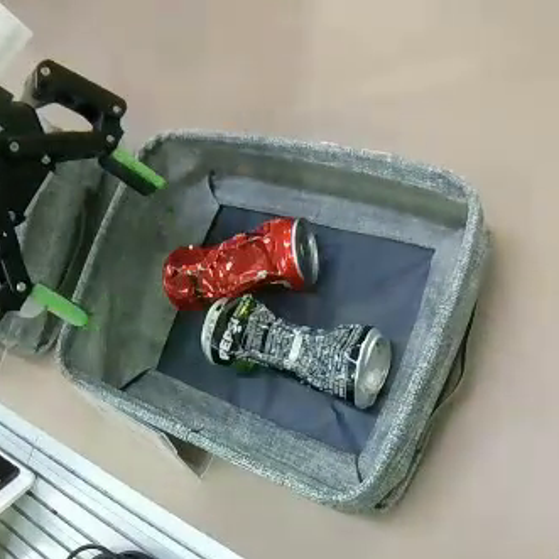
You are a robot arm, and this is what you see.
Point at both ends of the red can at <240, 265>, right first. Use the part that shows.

<317, 243> and <164, 288>

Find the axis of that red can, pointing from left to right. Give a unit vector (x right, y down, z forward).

[0.88, -0.24, -0.42]

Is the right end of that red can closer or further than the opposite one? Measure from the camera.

closer

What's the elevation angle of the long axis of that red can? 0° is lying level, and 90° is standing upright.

5 degrees

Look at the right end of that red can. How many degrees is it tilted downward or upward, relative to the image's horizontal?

16 degrees upward

